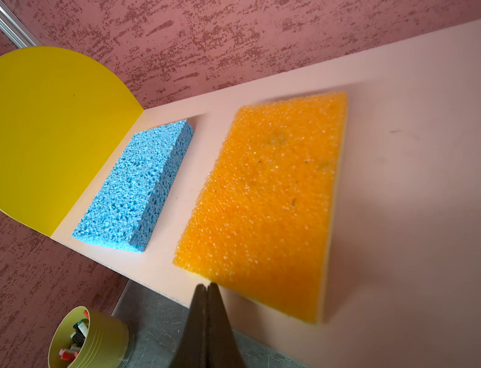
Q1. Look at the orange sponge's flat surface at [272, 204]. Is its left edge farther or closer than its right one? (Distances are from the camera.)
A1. farther

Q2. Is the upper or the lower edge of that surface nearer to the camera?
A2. the lower edge

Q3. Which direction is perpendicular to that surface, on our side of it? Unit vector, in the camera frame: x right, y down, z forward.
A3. (-0.30, -0.58, -0.76)

